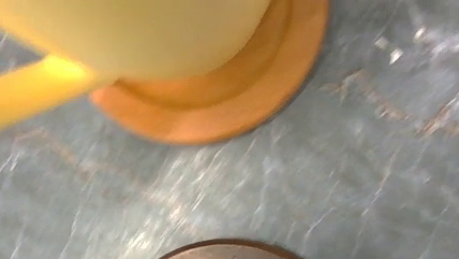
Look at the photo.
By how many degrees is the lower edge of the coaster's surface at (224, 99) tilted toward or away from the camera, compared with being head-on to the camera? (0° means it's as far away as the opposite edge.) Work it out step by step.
Normal (right, down, forward): x=-0.17, y=-0.16, z=-0.97
Result: 13° toward
